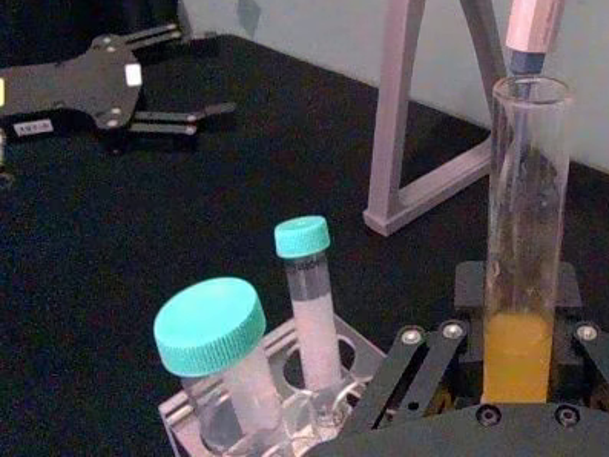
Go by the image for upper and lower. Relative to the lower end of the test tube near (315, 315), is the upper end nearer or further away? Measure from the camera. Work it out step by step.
Ends: upper (300, 217); lower (331, 422)
Axis, lower to upper (right, down, forward): x=-0.17, y=-0.97, z=-0.18
Result: nearer
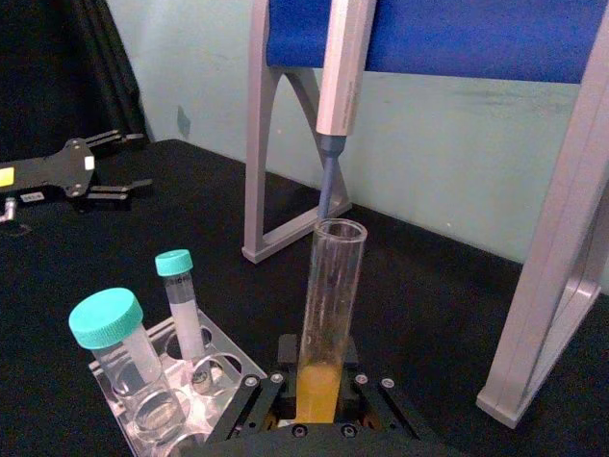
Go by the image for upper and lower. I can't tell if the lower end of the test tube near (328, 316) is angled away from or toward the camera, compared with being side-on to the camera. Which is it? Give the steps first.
Ends: lower (315, 425); upper (340, 218)
Axis, upper to lower (right, down, forward): x=-0.08, y=0.92, z=0.38
Result: away
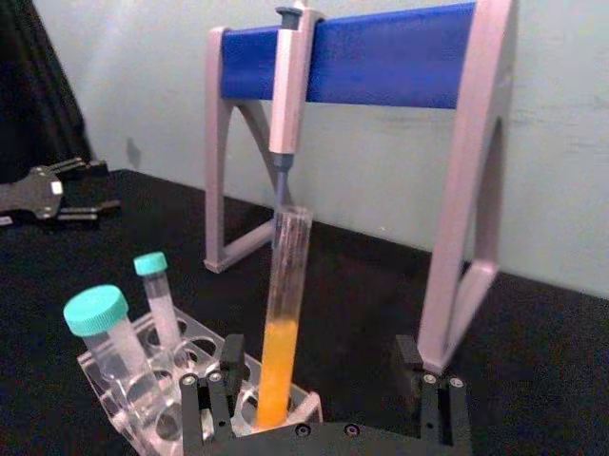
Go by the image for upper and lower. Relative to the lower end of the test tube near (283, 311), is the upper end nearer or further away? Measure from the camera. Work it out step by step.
Ends: upper (296, 206); lower (269, 429)
Axis, lower to upper (right, down, forward): x=0.13, y=-0.96, z=-0.26
Result: nearer
